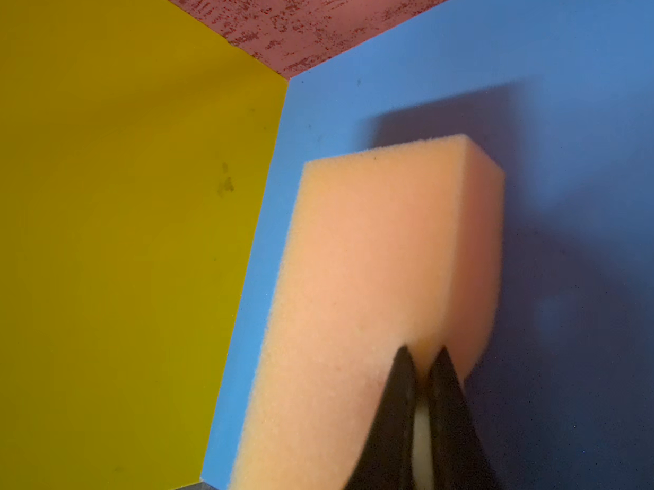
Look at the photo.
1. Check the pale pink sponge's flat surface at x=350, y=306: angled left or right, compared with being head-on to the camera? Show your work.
Normal (right, down, forward): [-0.72, -0.21, -0.66]
Result: left
